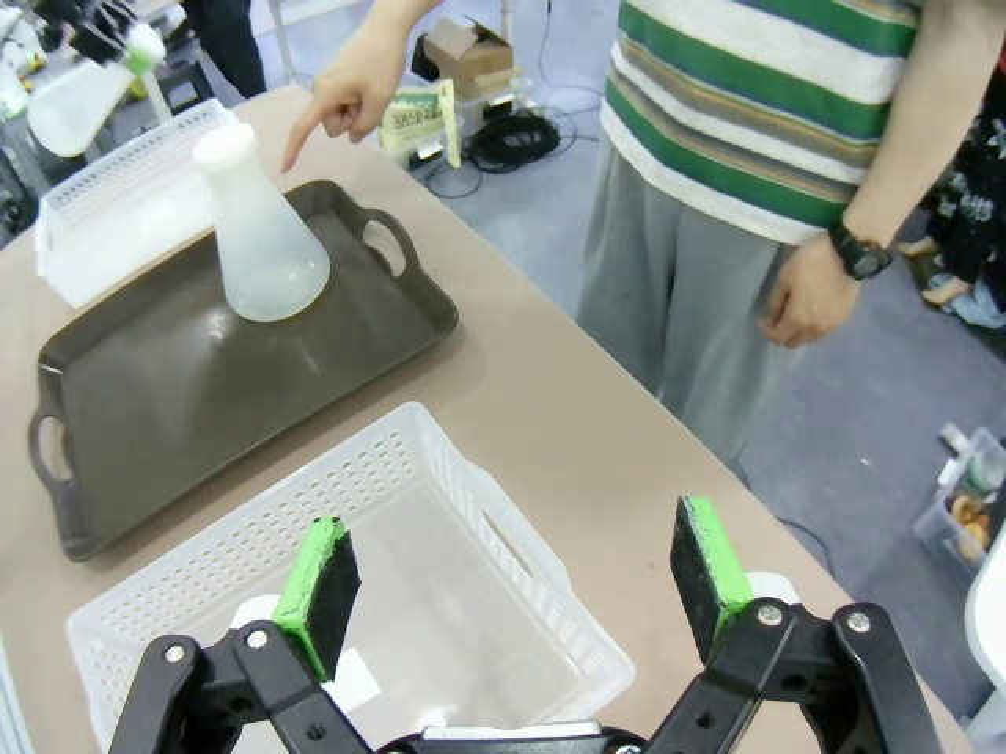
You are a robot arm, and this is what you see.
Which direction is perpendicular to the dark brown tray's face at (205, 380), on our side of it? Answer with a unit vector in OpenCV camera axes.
(-0.04, -0.57, -0.82)
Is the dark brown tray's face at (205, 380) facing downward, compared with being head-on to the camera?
No
